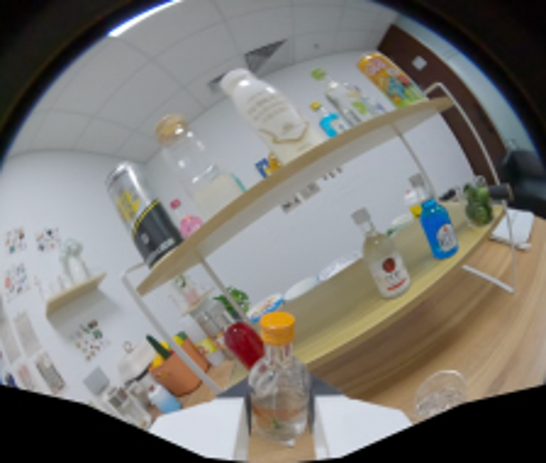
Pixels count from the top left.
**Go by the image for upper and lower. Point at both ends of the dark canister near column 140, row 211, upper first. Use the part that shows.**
column 116, row 167 and column 167, row 255

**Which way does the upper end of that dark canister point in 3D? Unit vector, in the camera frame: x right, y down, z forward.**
[-0.56, -0.82, -0.05]

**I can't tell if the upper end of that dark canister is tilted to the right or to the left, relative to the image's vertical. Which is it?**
Left.

